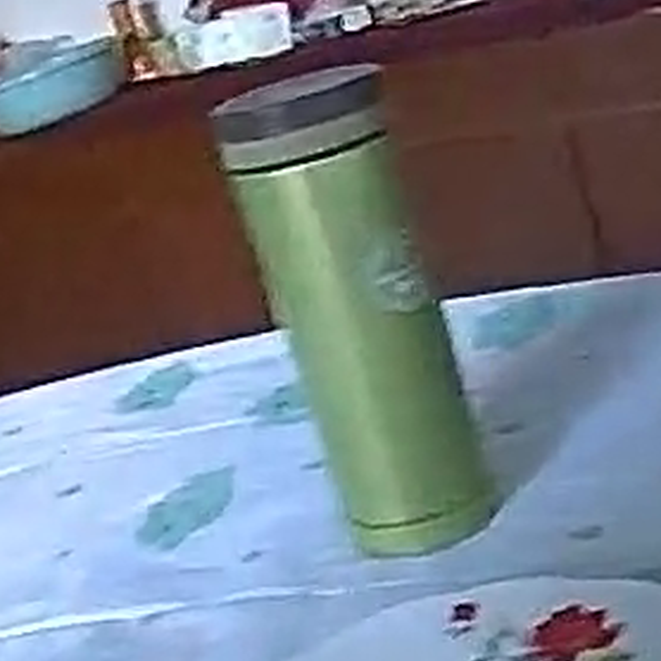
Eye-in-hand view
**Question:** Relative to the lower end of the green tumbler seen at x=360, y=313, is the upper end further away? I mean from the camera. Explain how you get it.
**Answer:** Ends: upper x=275, y=84; lower x=443, y=546
Axis, lower to upper (right, down, forward): [-0.33, -0.90, -0.29]
Result: Nope.

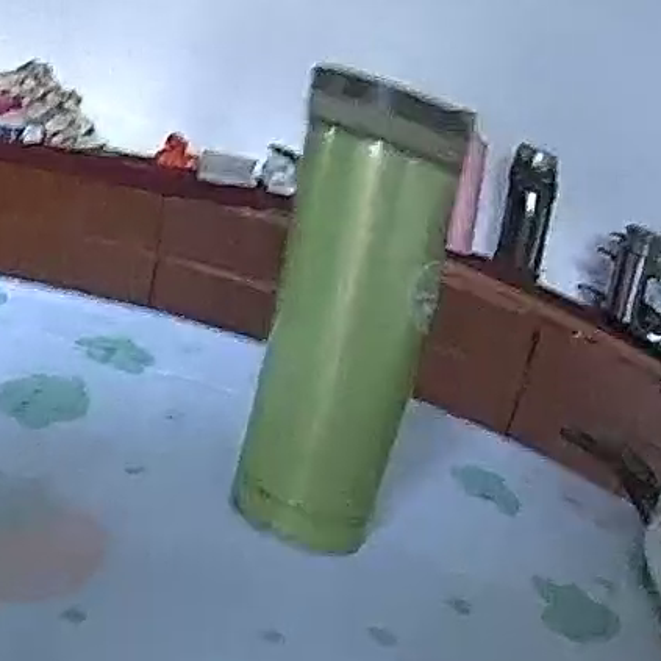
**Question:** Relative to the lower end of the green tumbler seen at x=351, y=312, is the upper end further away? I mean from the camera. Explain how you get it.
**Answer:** Ends: upper x=387, y=80; lower x=292, y=544
Axis, lower to upper (right, down, forward): [0.27, -0.94, -0.20]
Result: Nope.

